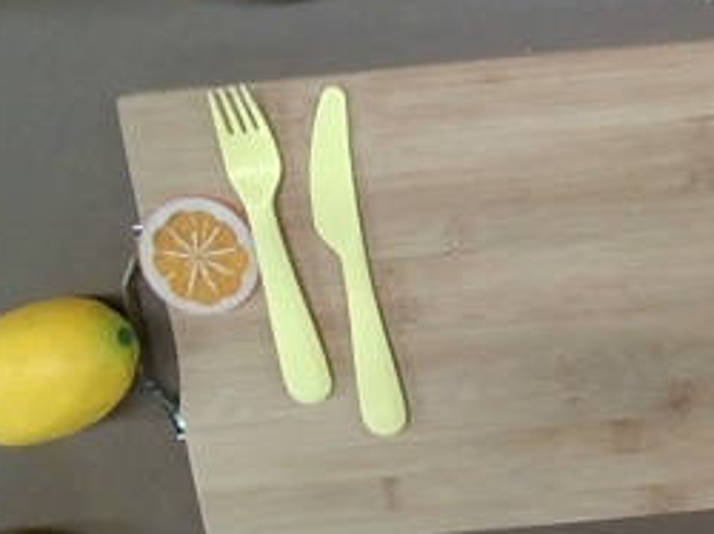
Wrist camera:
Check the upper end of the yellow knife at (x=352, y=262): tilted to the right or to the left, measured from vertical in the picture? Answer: Left.
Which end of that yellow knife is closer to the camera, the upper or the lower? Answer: Upper.
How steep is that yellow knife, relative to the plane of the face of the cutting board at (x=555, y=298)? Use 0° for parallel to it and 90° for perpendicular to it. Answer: 0°.
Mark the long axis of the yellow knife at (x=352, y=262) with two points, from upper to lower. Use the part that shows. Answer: (x=314, y=89) and (x=391, y=434)
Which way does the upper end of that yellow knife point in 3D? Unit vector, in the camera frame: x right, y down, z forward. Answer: x=-0.21, y=-0.95, z=-0.21
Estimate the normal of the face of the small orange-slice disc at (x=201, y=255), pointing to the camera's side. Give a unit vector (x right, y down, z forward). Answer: x=-0.29, y=0.26, z=-0.92
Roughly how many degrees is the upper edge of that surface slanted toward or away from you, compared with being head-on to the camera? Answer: 16° toward.
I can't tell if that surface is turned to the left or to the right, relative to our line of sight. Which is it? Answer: Left.
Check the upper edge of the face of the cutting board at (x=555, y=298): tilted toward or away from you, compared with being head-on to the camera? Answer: Toward.
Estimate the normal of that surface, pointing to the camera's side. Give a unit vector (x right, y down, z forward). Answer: x=-0.26, y=0.27, z=-0.93
